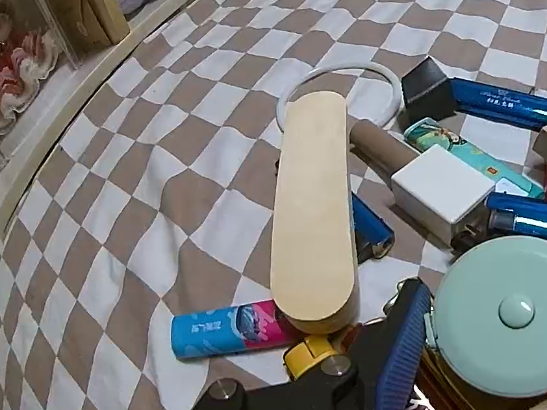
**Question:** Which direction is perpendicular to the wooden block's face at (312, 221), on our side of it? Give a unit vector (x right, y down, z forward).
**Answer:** [-0.31, -0.63, -0.71]

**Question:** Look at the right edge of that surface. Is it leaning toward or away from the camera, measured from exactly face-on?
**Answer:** Toward

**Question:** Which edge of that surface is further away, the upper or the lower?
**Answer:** Upper

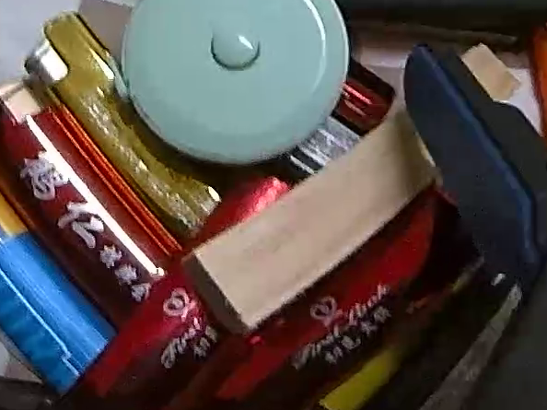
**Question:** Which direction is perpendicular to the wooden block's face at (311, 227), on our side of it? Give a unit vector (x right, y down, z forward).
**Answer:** [0.33, -0.26, -0.91]

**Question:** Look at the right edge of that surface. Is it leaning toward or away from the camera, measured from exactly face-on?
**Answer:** Away

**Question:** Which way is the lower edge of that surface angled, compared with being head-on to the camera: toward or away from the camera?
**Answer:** Toward

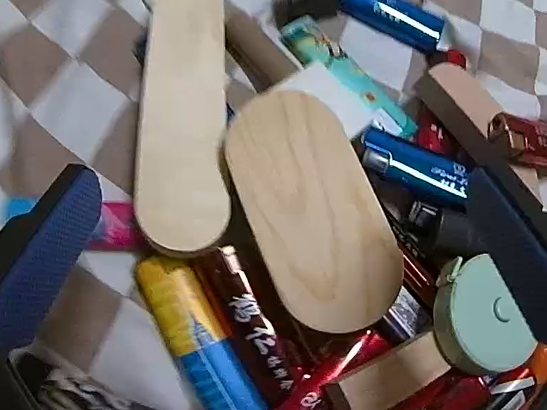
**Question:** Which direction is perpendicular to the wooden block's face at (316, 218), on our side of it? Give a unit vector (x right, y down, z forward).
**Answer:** [-0.04, -0.17, -0.98]

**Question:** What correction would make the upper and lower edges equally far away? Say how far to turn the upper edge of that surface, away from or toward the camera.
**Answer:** Turn it 8° toward the camera

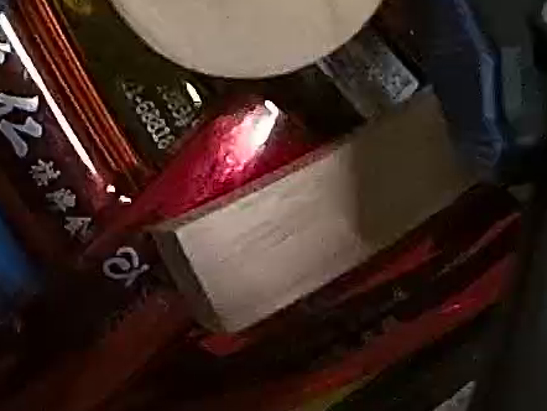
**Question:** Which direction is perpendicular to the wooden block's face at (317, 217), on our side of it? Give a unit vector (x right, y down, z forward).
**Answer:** [0.42, 0.08, -0.91]

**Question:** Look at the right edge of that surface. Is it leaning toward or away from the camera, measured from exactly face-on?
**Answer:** Away

